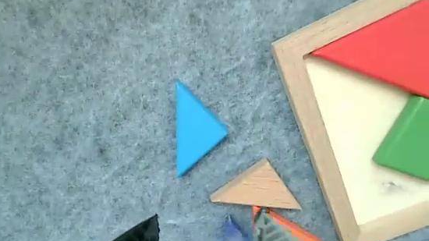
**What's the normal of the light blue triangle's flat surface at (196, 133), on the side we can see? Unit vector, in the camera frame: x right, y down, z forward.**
(0.05, 0.29, -0.96)

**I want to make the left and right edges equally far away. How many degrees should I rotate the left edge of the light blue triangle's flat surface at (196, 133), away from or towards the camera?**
0 deg

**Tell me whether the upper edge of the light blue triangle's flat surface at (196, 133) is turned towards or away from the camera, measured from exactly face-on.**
Towards the camera

